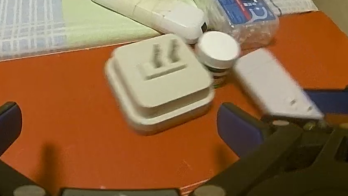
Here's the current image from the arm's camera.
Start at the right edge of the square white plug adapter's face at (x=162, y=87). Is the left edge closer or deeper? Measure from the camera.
closer
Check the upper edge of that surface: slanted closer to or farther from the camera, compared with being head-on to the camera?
farther
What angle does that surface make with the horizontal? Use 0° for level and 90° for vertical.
2°
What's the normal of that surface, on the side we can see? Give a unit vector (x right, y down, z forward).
(0.19, -0.54, -0.82)
